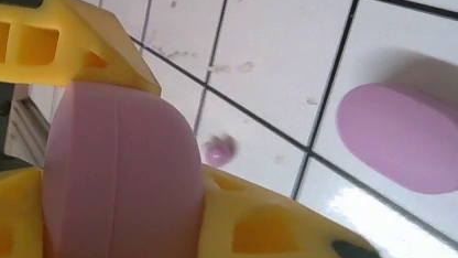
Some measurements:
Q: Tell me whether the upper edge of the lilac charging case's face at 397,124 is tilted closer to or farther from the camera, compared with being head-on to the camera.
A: Closer to the camera.
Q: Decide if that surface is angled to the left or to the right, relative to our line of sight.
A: To the left.
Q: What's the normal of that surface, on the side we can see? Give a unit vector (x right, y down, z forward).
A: x=-0.63, y=0.16, z=-0.76
